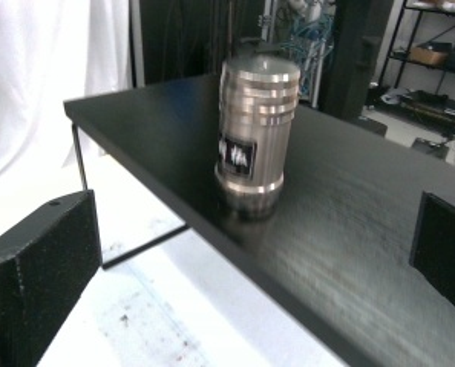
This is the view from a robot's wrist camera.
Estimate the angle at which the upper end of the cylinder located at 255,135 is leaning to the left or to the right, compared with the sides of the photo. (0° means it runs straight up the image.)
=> to the right by 3°
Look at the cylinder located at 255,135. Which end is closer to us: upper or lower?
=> the upper end
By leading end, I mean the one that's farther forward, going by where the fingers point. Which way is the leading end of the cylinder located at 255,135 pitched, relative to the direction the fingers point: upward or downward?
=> downward
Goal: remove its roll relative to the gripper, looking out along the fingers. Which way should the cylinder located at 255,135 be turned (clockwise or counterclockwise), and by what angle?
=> 0°
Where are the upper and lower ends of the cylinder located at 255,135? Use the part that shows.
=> 260,48 and 250,217
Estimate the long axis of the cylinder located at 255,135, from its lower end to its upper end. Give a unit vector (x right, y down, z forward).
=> [0.01, -0.84, -0.54]
